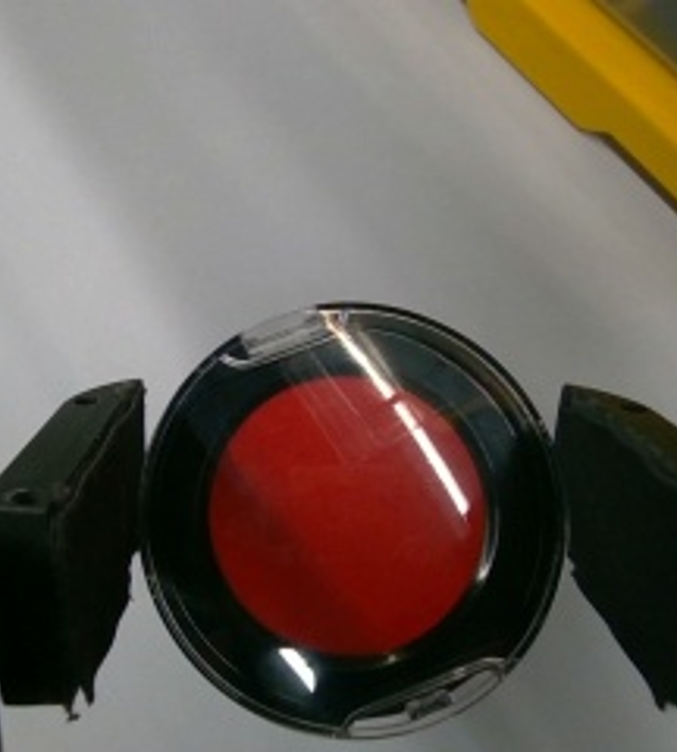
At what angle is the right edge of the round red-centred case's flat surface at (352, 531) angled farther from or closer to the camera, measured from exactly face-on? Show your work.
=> Normal (right, down, forward): [0.09, -0.19, -0.98]
Result: farther by 6 degrees
